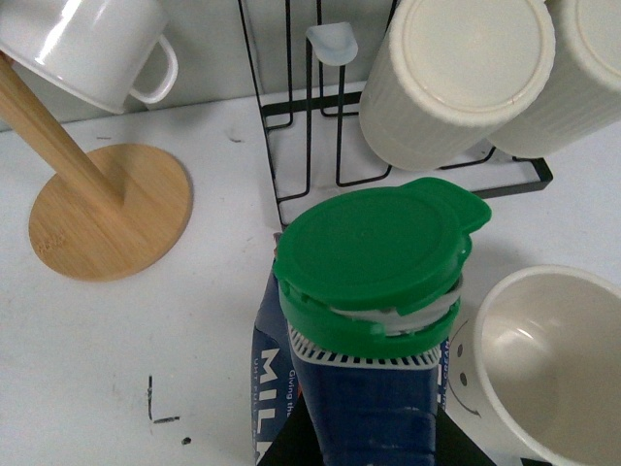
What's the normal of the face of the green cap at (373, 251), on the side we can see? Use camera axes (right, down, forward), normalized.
[-0.21, -0.66, -0.72]
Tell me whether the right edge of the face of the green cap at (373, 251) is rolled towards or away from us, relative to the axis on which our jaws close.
towards
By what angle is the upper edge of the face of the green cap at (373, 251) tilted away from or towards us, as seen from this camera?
away by 39 degrees
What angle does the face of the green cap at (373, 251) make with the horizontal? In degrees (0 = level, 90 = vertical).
18 degrees
